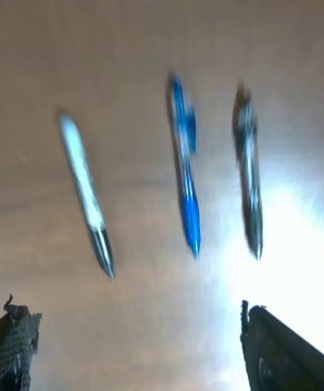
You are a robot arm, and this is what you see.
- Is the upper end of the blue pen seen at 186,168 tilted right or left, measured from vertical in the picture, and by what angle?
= 4 degrees left
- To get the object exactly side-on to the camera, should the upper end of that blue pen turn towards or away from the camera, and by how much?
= turn it 19 degrees away from the camera
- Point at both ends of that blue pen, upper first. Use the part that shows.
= 179,76 and 193,257
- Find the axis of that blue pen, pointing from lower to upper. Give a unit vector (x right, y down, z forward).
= x=-0.10, y=-0.92, z=-0.37
